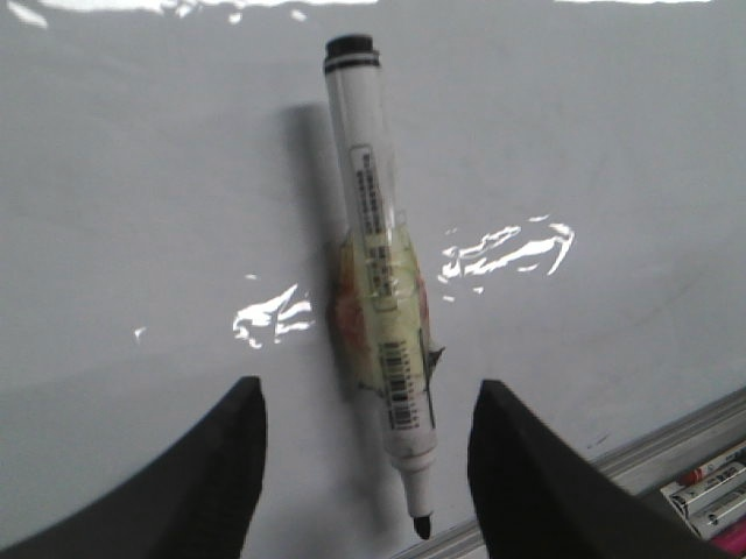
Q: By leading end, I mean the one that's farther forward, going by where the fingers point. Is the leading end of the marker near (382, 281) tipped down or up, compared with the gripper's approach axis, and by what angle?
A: 74 degrees up.
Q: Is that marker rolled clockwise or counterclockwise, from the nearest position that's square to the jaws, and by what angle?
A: 11 degrees counterclockwise.
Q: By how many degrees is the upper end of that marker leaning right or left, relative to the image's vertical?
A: 9 degrees left.
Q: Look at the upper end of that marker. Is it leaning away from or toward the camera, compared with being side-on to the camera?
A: Toward.
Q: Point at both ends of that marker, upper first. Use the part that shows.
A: (343, 36) and (422, 539)
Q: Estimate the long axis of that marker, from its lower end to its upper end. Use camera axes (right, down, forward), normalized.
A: (-0.15, -0.98, -0.13)
